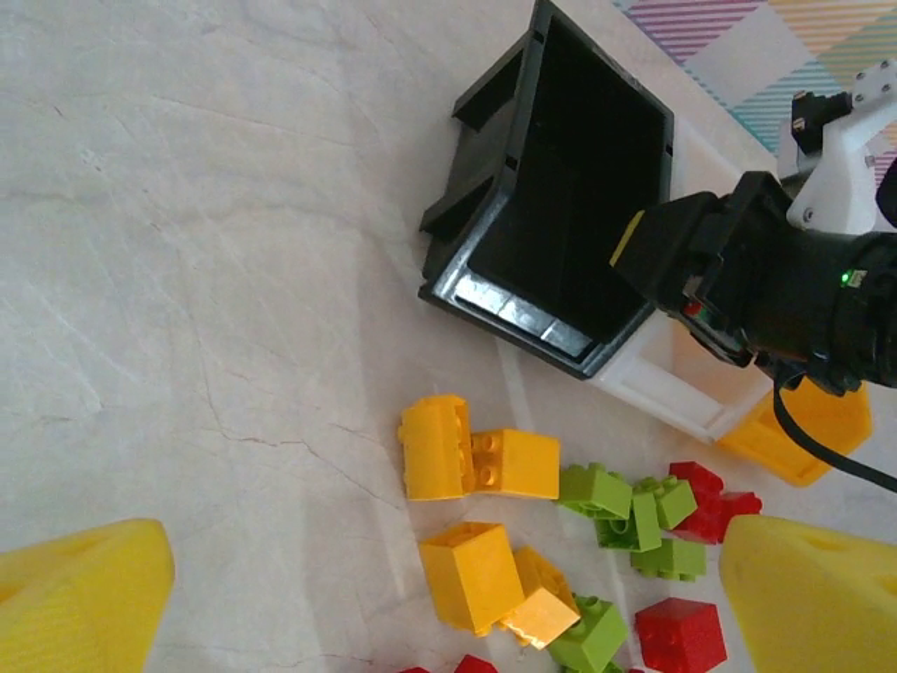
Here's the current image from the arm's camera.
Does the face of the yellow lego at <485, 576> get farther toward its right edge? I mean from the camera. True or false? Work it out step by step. Normal (right, down, forward): [0.52, -0.24, -0.82]
Result: True.
